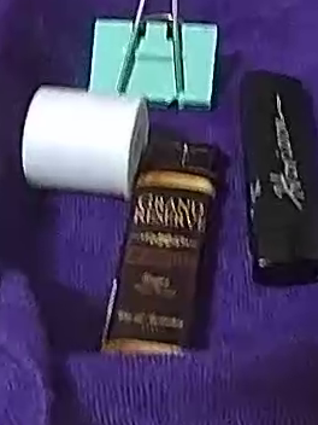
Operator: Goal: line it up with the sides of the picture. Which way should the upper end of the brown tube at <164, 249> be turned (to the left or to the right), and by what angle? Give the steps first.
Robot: Ends: upper <184, 140>; lower <149, 358>
Result: turn it left by 9°
